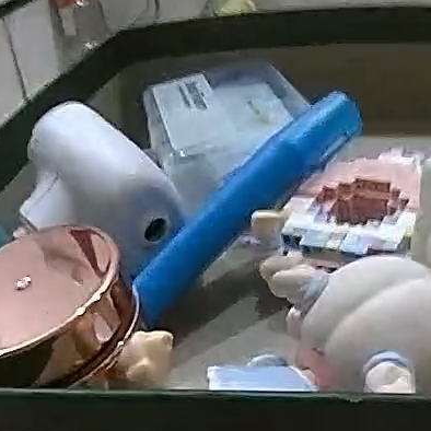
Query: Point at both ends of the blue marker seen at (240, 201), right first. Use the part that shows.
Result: (352, 99) and (135, 310)
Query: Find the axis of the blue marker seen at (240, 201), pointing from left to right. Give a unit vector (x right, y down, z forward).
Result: x=0.69, y=-0.67, z=0.27
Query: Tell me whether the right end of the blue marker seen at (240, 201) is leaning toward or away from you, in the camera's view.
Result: Away
